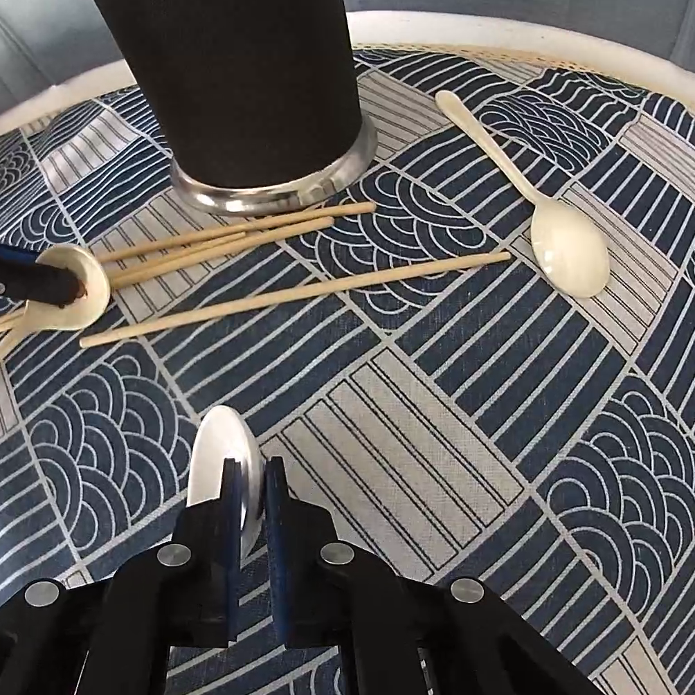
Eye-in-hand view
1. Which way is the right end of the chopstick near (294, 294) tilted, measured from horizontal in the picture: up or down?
up
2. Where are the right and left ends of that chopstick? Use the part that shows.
(510, 255) and (79, 345)
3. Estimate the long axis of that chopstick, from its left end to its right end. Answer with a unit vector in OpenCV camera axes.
x=0.98, y=-0.19, z=0.03
